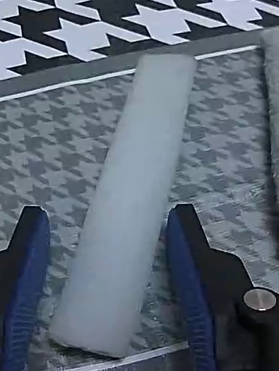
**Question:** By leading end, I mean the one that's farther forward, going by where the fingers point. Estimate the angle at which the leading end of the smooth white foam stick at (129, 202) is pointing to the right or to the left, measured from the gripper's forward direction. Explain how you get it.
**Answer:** Ends: upper (169, 51); lower (84, 350)
Axis, lower to upper (right, down, forward): x=0.23, y=-0.86, z=0.46
Fingers: x=-0.08, y=-0.44, z=0.90
Result: 19 deg right.

